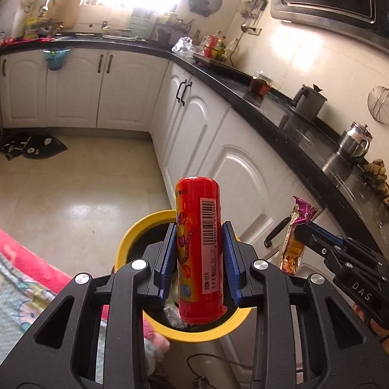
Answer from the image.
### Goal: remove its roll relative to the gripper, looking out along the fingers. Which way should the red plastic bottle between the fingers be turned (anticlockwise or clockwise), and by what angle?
turn it 3 degrees clockwise

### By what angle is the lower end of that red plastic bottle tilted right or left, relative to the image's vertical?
2 degrees right

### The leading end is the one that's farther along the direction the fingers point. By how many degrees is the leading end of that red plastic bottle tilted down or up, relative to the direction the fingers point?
58 degrees up

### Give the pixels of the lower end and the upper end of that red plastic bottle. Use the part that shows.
(202, 324) and (196, 176)

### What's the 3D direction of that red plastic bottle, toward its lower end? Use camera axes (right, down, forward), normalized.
[0.03, 0.97, -0.23]

